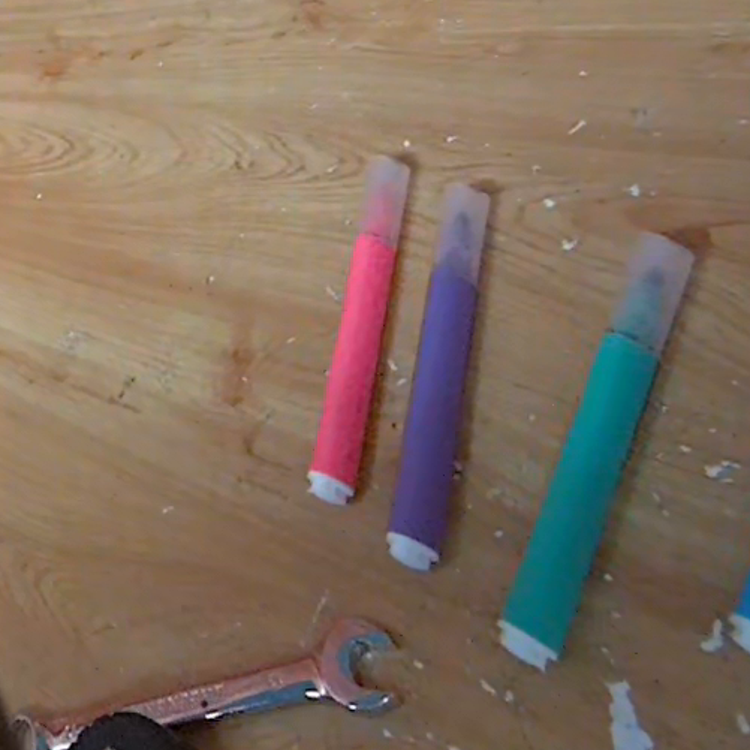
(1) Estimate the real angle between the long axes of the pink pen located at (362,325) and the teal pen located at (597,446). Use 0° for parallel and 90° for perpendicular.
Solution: 13°
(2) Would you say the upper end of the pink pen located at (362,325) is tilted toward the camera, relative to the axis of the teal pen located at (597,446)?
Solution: no
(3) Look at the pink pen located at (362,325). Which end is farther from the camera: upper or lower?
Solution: upper
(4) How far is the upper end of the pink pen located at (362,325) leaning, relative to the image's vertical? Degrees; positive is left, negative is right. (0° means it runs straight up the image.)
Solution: -11
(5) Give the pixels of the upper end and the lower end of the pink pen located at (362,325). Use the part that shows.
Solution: (393,158) and (328,502)
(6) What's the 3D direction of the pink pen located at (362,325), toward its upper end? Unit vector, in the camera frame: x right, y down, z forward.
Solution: [0.24, -0.91, 0.33]
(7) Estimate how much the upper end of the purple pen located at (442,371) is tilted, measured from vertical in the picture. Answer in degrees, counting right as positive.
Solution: 8
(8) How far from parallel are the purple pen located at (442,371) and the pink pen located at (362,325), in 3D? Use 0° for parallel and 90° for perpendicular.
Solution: 1°
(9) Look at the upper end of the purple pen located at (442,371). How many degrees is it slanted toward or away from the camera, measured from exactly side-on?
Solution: away by 20°
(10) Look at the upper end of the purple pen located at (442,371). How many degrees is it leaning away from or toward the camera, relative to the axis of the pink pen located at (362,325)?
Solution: toward by 1°
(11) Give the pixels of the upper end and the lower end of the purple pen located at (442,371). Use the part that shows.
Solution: (468,185) and (413,568)
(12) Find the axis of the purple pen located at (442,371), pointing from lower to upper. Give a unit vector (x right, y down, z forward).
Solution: [0.23, -0.92, 0.31]
